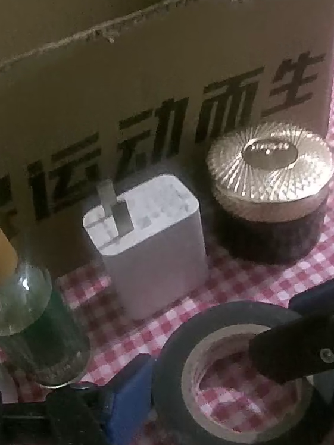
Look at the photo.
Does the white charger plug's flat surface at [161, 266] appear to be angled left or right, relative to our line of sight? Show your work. Normal (right, down, forward): (0.48, 0.57, -0.67)
Result: right
